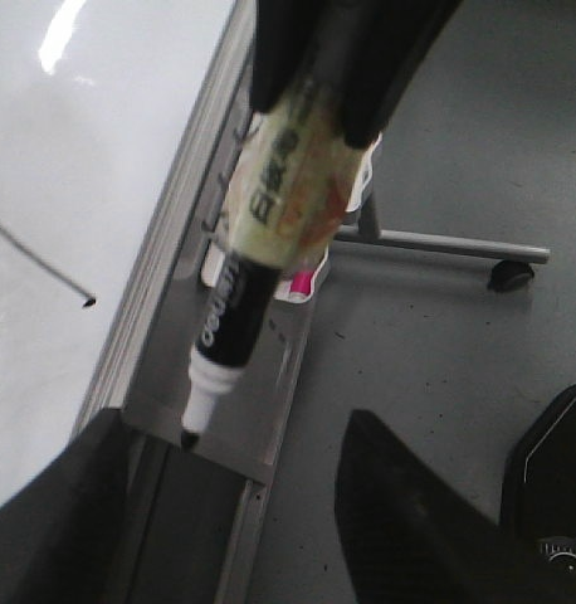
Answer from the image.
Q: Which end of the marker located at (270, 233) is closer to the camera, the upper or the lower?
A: Upper.
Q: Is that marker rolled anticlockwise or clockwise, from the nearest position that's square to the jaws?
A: Clockwise.
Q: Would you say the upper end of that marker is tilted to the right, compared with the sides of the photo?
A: Yep.
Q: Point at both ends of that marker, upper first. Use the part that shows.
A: (364, 1) and (182, 447)
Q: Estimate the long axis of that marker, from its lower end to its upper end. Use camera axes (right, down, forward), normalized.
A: [0.38, -0.86, -0.35]
